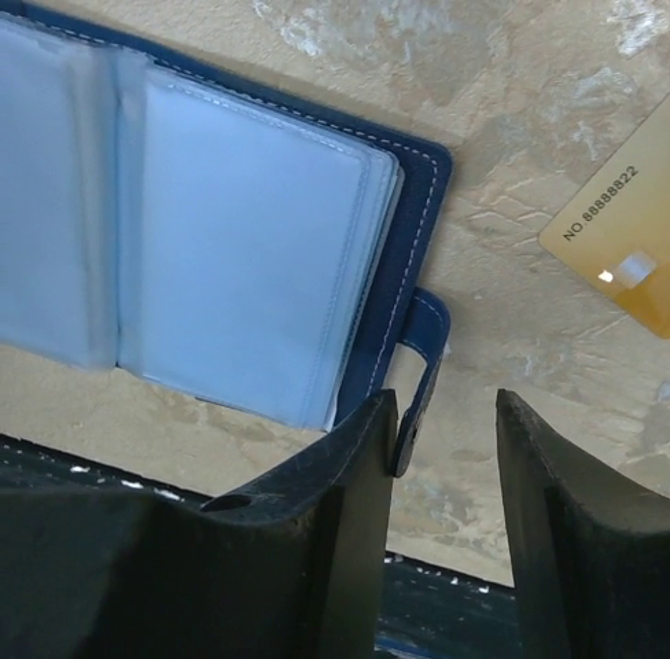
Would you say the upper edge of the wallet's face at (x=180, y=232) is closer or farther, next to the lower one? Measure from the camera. Closer.
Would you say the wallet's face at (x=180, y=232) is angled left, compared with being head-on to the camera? Yes.
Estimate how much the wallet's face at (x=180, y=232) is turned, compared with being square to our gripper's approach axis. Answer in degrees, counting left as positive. 5
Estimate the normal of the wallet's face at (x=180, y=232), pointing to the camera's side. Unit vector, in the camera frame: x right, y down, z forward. (-0.26, 0.52, -0.81)
